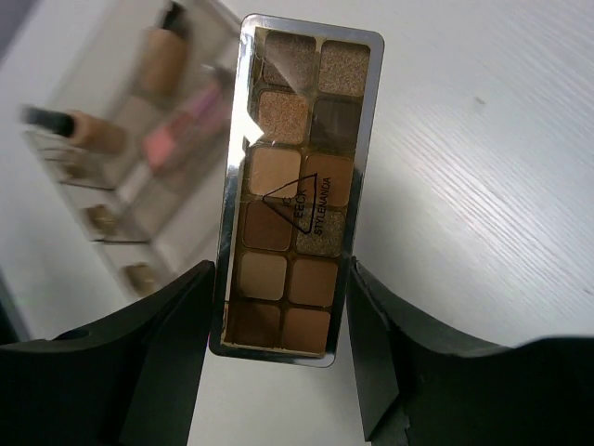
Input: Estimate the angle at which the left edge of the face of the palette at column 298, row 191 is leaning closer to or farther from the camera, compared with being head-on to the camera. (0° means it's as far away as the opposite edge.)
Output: farther by 2°
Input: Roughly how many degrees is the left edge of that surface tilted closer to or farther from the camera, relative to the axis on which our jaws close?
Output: farther by 2°
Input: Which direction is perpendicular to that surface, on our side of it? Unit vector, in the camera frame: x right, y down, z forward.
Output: x=-0.03, y=0.09, z=-1.00
